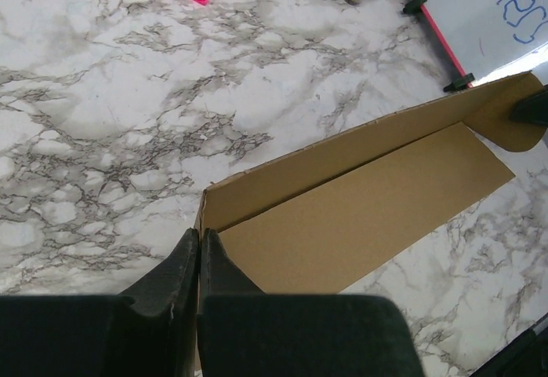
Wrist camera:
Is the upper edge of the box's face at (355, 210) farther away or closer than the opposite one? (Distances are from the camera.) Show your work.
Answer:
Normal (right, down, forward): (0.40, -0.35, -0.85)
Result: Farther away
